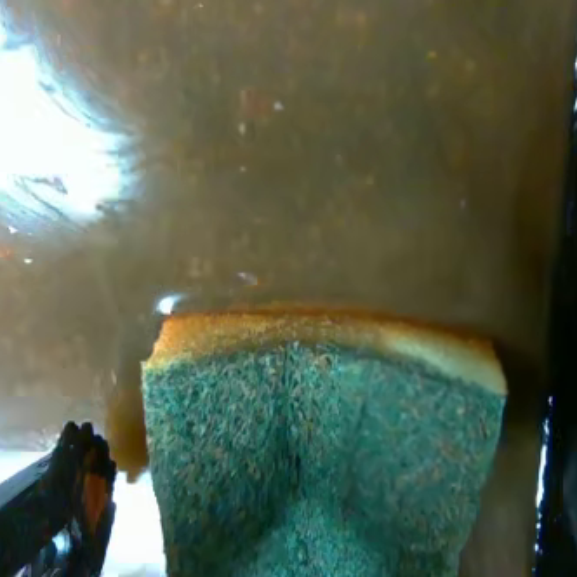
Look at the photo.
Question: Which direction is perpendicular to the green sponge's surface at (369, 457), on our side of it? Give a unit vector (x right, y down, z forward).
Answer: (-0.14, 0.29, -0.95)

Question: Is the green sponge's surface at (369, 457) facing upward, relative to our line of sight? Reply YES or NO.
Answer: NO

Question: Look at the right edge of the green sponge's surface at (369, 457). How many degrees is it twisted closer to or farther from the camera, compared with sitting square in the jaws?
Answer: 2° closer

